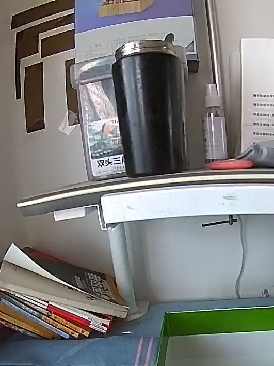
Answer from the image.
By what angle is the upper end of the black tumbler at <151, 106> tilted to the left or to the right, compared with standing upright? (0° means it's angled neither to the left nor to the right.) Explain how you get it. Ends: upper <143, 40>; lower <160, 174>
Axis, lower to upper (right, down, forward): (-0.16, -0.98, -0.09)
Up: (-0.12, -0.99, -0.07)
Result: 2° to the left
